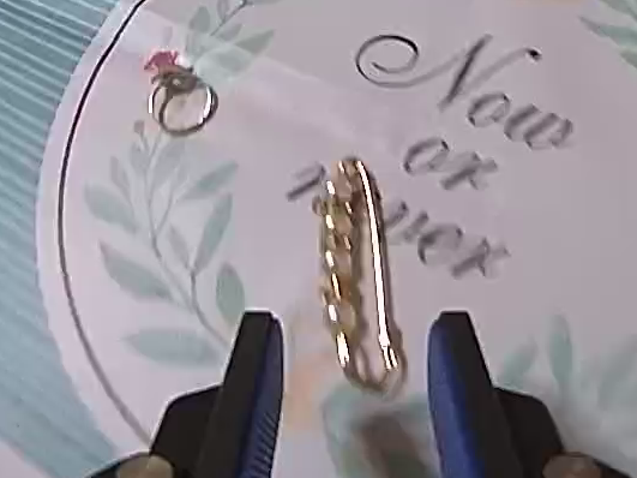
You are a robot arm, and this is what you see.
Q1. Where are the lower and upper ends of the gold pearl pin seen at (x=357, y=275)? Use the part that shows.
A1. (x=370, y=393) and (x=343, y=158)

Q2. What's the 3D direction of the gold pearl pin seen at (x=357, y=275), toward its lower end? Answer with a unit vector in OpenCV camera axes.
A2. x=0.09, y=0.93, z=-0.36

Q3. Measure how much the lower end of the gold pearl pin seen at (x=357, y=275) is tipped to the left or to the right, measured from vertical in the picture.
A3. Right by 7°

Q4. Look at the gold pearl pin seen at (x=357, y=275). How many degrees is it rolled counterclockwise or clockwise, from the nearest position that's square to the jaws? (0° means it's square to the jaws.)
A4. CCW by 9°

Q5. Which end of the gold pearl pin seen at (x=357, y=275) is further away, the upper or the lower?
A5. Upper

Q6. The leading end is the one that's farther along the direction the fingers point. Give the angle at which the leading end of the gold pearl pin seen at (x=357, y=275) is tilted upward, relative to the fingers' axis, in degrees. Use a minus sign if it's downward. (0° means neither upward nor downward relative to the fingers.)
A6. 46

